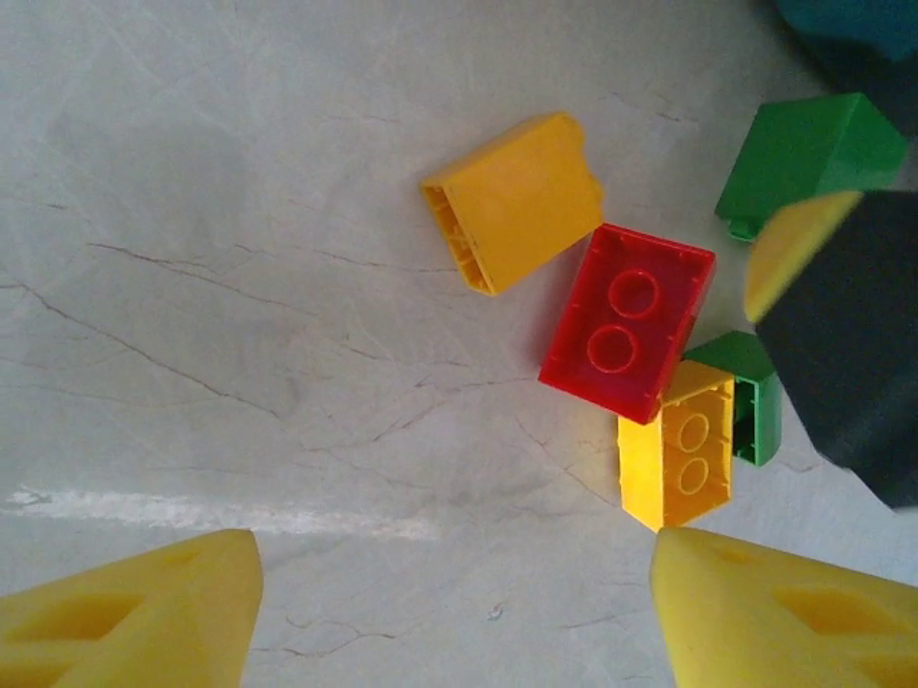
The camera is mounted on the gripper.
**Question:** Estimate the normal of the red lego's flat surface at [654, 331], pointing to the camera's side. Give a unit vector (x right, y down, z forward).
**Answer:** x=-0.47, y=-0.09, z=-0.88

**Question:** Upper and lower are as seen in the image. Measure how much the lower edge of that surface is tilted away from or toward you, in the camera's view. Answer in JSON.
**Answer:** {"direction": "toward", "degrees": 6}

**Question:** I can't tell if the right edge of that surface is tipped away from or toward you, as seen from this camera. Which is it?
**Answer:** Toward

